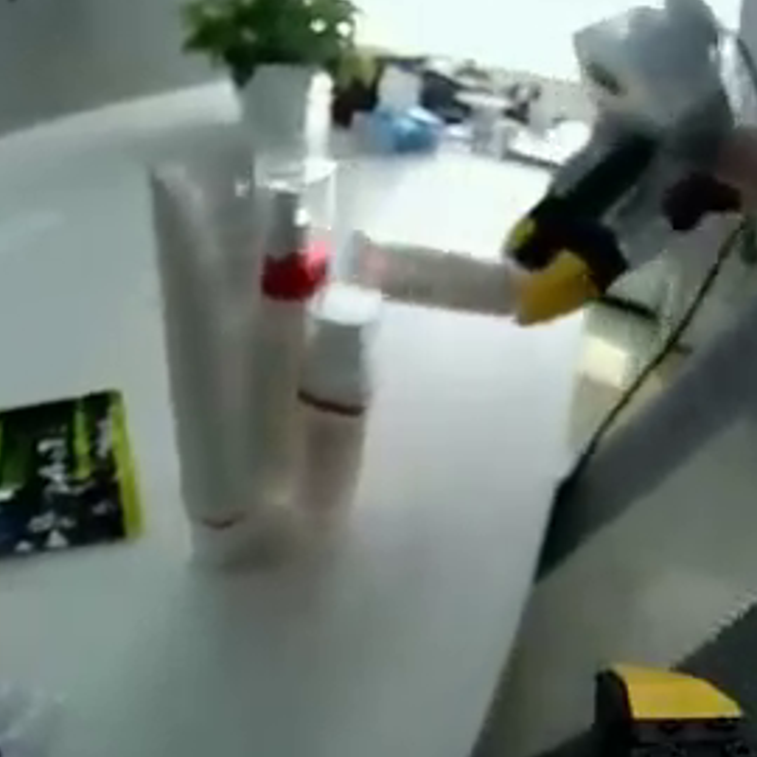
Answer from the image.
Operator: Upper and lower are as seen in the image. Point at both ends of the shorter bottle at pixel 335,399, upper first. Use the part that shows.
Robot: 345,283 and 323,515
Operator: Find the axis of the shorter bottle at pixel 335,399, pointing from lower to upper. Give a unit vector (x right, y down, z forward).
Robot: (0.12, -0.86, -0.50)
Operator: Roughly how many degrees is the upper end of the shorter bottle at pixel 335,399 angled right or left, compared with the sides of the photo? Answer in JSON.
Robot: {"direction": "right", "degrees": 5}
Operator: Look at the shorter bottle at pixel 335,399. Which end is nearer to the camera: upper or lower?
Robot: The upper end.
